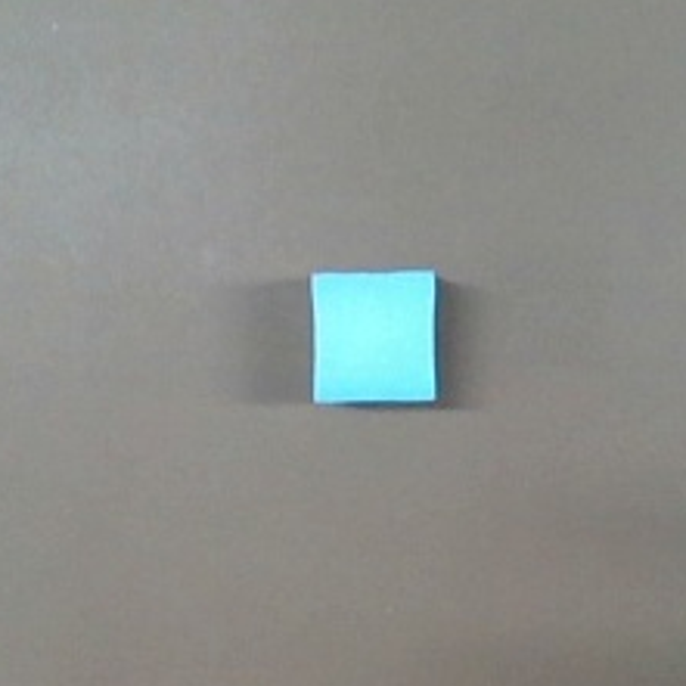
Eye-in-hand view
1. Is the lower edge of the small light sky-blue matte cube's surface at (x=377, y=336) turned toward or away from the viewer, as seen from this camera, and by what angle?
Toward the viewer by 1 degree.
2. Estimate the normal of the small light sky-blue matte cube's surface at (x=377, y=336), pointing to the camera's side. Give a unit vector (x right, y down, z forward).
x=-0.01, y=-0.01, z=-1.00
